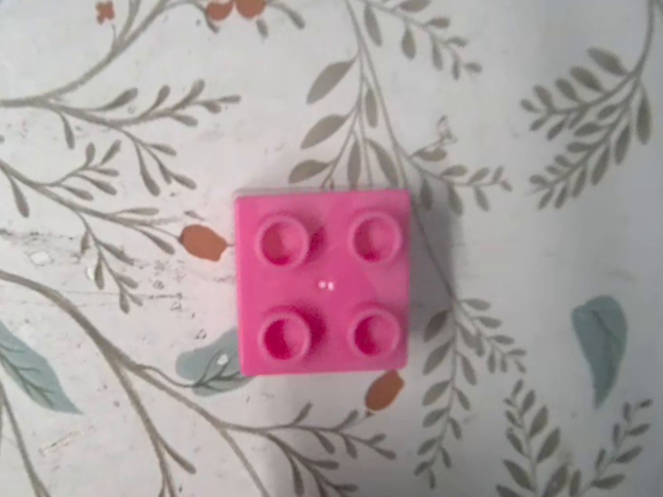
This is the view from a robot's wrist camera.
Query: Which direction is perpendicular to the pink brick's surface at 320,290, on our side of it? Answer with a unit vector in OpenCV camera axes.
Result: (0.20, 0.11, -0.97)
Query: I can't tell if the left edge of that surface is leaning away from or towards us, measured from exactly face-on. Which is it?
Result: towards us
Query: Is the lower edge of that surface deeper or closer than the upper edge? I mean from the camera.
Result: deeper
